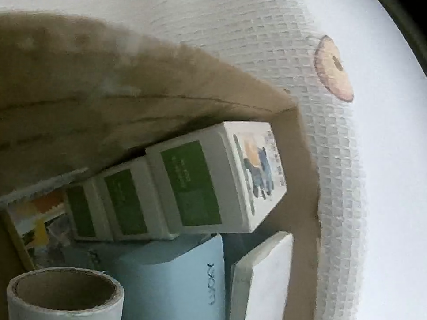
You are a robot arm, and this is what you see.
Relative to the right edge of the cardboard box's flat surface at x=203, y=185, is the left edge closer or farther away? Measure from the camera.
Farther away.
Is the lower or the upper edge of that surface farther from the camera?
Lower.
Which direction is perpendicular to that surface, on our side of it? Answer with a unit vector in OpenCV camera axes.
x=-0.40, y=0.13, z=-0.90
